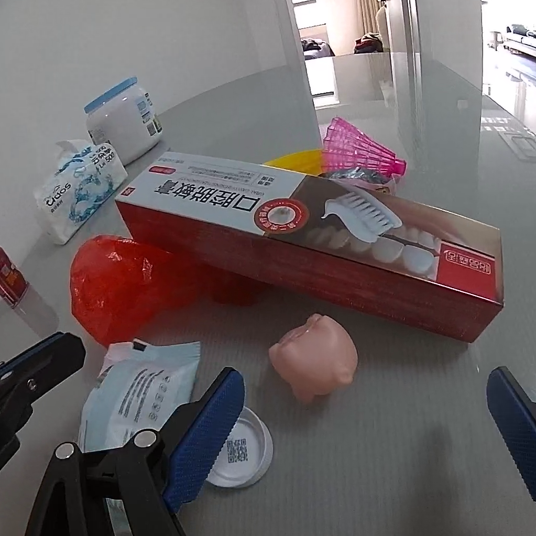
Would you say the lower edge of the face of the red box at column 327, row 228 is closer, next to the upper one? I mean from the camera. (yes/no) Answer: yes
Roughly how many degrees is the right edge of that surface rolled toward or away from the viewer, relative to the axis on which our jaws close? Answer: away from the viewer by 7°
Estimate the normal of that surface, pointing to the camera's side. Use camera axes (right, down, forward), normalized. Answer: x=-0.11, y=-0.63, z=-0.77
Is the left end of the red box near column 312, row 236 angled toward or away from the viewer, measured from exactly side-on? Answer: away from the viewer
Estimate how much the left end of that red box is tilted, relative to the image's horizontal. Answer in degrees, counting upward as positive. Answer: 17
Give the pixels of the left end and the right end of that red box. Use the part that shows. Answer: column 120, row 183 and column 504, row 299
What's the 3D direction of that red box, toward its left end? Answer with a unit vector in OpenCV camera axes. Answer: x=-0.89, y=-0.30, z=0.35
